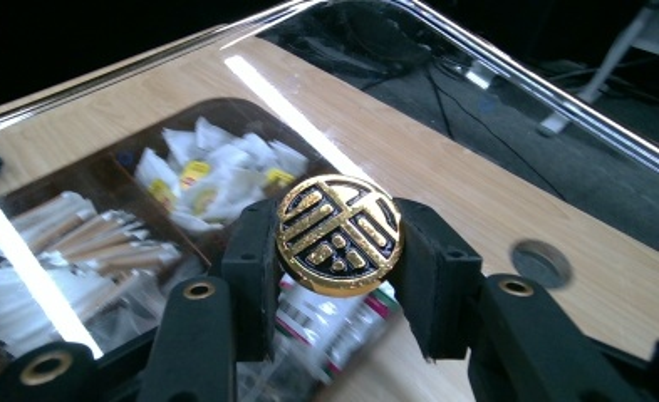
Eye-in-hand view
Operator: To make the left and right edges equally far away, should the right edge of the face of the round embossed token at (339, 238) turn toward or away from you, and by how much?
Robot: Turn it 1° away from me
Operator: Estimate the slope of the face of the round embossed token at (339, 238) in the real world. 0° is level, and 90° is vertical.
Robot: 9°
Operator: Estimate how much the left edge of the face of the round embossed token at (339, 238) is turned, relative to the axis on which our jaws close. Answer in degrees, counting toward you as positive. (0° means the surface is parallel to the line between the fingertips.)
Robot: -6
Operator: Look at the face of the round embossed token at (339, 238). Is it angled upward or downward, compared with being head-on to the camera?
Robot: Up
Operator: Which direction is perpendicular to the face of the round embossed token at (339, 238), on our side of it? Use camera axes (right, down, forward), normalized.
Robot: x=-0.04, y=-0.55, z=-0.83
